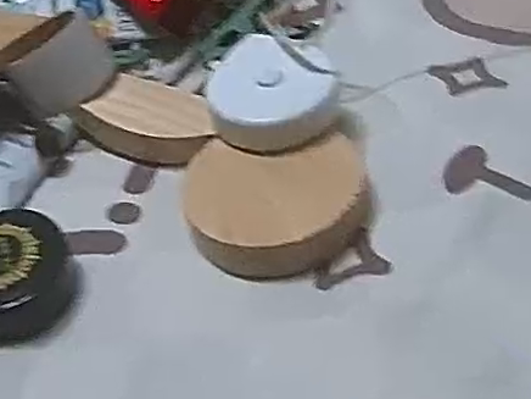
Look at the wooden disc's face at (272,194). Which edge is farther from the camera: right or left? left
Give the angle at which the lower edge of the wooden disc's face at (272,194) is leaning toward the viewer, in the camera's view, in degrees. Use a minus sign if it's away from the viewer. 45
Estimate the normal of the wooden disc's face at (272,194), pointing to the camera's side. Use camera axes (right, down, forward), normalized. [-0.15, -0.70, -0.70]
